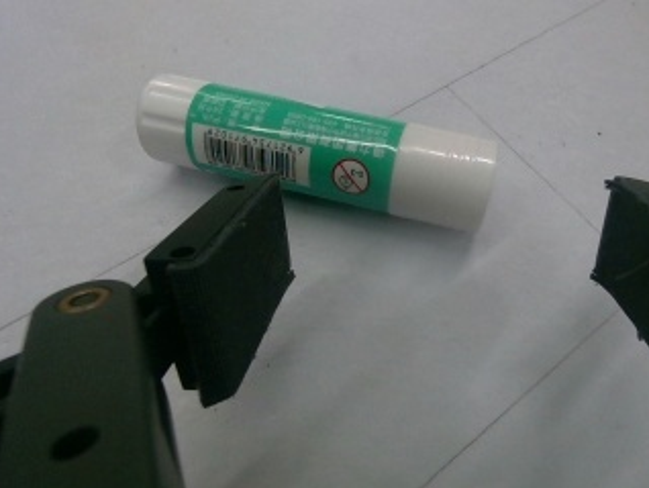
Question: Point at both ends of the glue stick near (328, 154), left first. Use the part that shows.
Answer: (137, 110) and (489, 192)

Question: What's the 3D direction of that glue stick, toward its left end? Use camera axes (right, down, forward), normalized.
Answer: [-0.95, -0.23, 0.21]

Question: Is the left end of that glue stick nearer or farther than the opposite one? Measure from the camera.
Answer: farther

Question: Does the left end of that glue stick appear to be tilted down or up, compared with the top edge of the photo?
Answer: up

